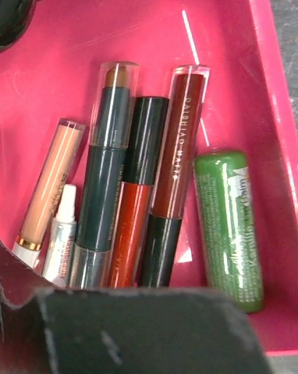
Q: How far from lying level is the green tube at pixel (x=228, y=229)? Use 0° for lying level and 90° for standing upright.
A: 14 degrees.
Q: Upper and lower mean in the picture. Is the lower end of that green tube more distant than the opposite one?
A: Yes.
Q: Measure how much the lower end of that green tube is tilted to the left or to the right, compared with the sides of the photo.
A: Right by 6 degrees.
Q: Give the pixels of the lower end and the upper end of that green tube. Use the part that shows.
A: (x=237, y=311) and (x=220, y=151)
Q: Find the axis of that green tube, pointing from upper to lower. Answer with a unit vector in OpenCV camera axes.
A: (0.12, 0.98, 0.18)
